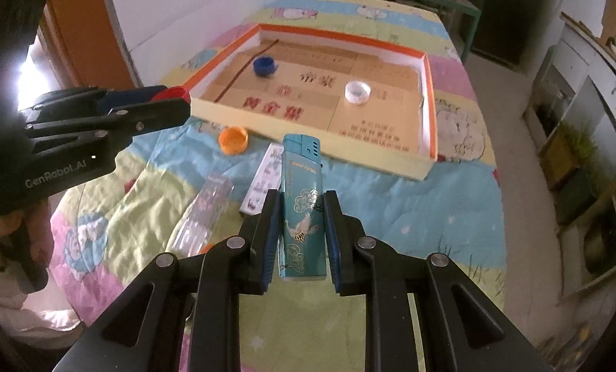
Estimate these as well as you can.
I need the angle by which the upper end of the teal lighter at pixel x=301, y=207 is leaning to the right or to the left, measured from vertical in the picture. 1° to the left
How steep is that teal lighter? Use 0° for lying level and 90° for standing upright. 9°
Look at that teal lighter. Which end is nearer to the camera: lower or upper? the lower end
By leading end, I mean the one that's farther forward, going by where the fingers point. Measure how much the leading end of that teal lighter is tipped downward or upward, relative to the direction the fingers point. 41° upward
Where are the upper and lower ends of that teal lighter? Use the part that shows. x=300, y=134 and x=302, y=279
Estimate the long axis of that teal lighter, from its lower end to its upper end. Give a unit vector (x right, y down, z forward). x=-0.03, y=-0.93, z=0.37
